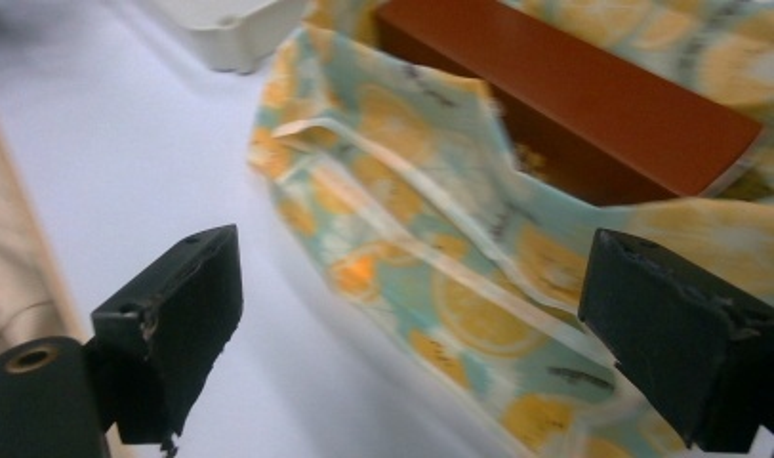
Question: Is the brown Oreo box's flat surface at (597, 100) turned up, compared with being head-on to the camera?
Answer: yes

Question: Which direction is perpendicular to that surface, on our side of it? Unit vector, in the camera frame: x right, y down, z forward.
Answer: [-0.12, -0.51, -0.85]

